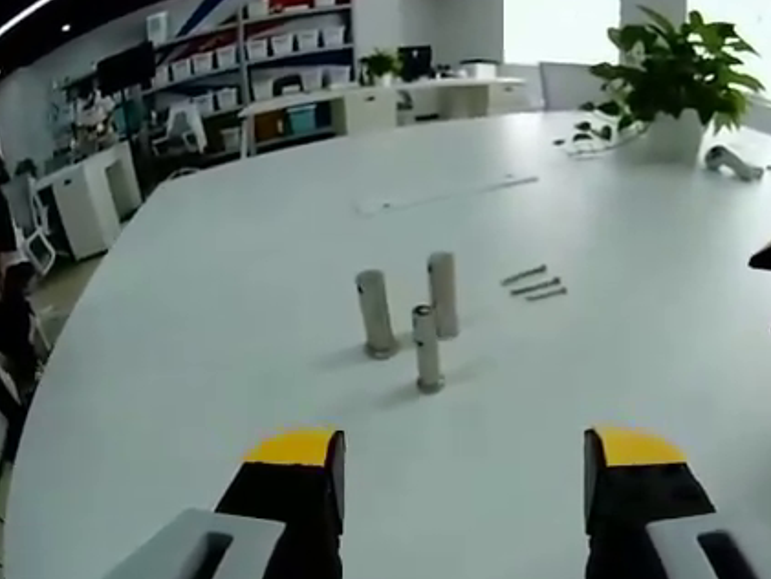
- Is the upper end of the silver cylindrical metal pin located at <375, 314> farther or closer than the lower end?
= closer
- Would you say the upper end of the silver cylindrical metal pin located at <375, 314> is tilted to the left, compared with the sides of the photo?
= yes
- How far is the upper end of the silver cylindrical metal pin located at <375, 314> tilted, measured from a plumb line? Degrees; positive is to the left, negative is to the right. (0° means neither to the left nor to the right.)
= -1
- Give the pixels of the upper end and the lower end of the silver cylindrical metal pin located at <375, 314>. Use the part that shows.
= <368, 270> and <383, 358>
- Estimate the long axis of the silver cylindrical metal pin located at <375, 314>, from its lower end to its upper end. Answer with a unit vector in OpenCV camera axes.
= (-0.11, -0.84, -0.53)
